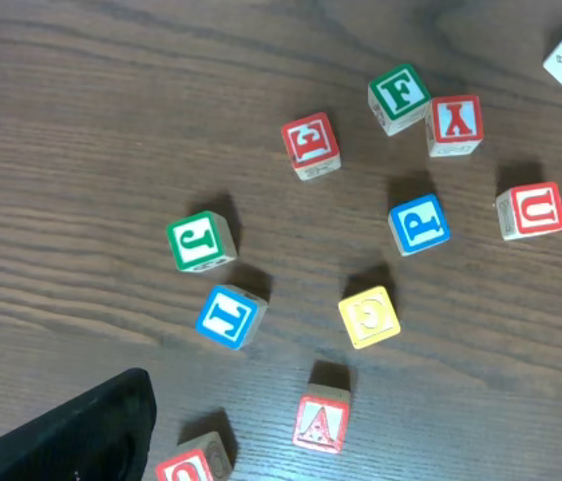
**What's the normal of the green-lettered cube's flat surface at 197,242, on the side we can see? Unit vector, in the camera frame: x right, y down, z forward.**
(-0.19, -0.09, -0.98)

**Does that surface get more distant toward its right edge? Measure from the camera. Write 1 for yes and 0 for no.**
0

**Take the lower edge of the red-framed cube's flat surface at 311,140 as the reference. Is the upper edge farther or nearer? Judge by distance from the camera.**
farther

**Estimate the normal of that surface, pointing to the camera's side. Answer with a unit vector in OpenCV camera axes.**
(-0.21, -0.08, -0.97)

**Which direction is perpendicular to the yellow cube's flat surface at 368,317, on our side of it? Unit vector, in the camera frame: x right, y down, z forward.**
(-0.19, -0.07, -0.98)

